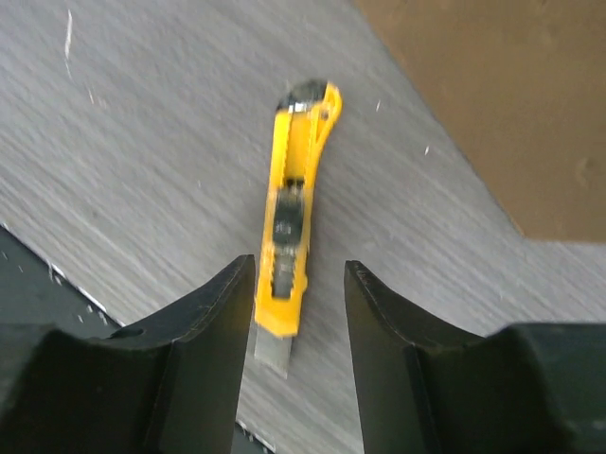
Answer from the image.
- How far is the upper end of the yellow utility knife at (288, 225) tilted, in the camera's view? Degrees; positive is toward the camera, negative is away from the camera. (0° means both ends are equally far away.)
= -2
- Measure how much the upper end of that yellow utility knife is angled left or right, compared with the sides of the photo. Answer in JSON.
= {"direction": "right", "degrees": 7}
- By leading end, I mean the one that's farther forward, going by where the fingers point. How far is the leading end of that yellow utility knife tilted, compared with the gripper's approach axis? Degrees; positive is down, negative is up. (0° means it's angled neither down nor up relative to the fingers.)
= -38
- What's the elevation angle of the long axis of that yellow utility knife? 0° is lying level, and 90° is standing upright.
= 0 degrees
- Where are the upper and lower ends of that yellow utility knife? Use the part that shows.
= (305, 77) and (270, 374)
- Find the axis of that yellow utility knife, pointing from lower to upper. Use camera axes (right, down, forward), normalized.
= [0.12, -0.99, 0.03]
